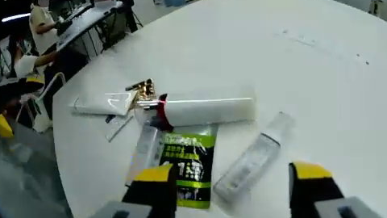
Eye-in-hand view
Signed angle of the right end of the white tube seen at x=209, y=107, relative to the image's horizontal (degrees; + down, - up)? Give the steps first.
Ends: right x=255, y=103; left x=164, y=110
Result: -4
